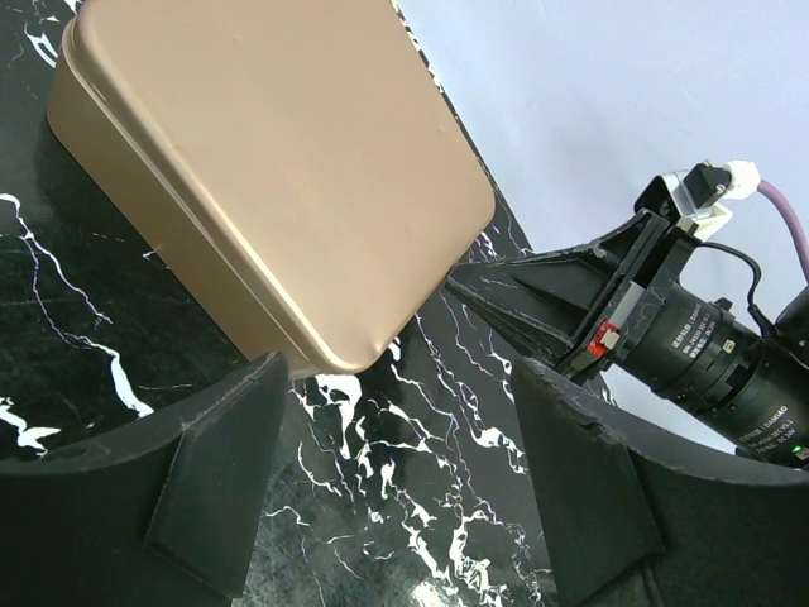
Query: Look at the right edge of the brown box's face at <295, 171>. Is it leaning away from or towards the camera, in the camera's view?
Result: away
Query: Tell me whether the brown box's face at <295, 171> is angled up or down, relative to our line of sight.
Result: up
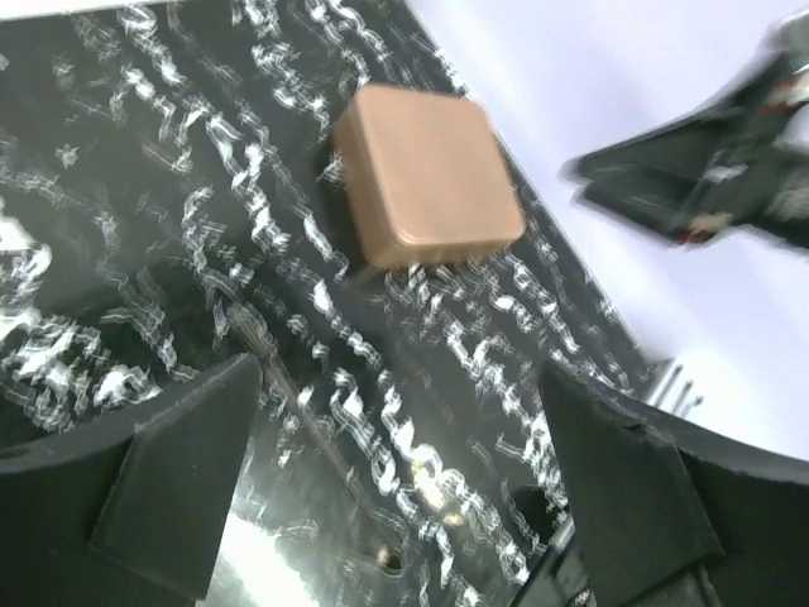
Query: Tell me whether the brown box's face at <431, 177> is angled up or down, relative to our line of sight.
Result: up
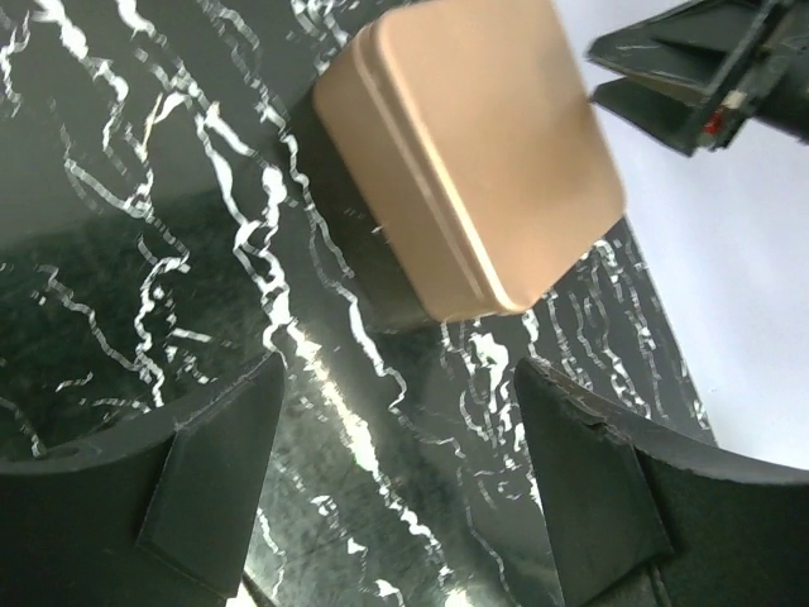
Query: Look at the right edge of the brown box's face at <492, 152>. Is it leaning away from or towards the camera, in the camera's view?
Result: away
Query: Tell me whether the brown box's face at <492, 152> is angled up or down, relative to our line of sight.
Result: up
